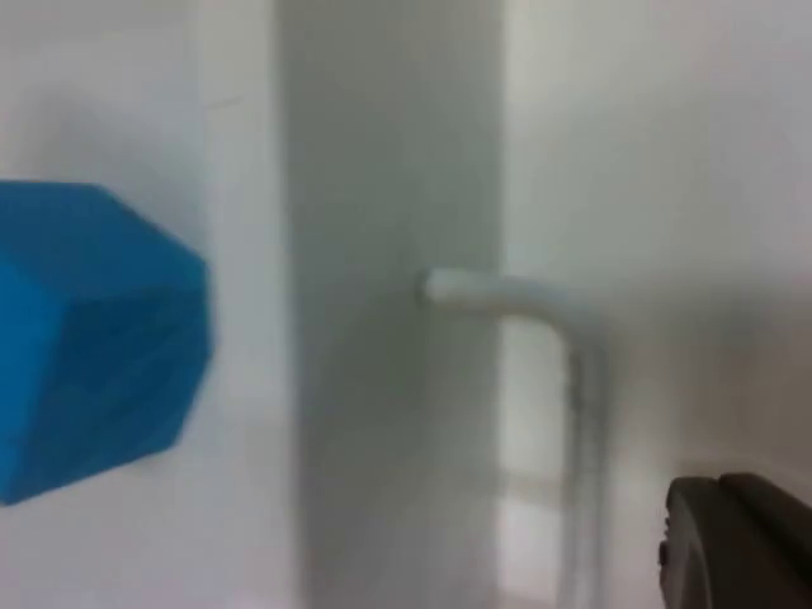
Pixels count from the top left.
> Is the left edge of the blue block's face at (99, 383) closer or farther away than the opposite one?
Closer
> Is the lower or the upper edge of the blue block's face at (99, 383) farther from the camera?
The lower edge
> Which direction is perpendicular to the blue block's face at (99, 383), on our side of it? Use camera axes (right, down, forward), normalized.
x=0.82, y=0.48, z=-0.32
